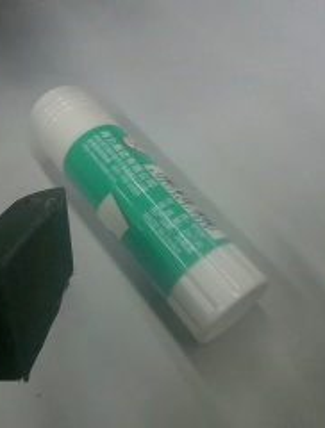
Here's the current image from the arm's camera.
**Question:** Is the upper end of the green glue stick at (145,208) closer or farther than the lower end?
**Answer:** farther

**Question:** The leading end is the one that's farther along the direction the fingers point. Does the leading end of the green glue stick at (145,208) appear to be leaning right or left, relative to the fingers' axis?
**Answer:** left

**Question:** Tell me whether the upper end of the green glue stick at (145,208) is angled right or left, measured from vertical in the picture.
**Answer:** left

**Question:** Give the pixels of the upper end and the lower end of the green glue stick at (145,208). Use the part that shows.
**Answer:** (47,92) and (238,319)

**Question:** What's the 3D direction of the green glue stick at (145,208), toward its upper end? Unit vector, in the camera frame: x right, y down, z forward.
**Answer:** [-0.59, -0.68, 0.43]

